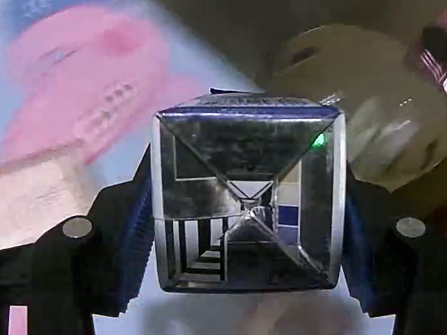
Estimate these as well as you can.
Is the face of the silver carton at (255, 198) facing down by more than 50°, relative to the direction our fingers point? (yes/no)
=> no
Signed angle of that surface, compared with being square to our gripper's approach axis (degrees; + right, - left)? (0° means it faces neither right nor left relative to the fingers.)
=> -1
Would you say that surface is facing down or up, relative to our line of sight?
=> down
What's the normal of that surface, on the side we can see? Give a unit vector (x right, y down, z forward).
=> [-0.05, 0.09, -1.00]
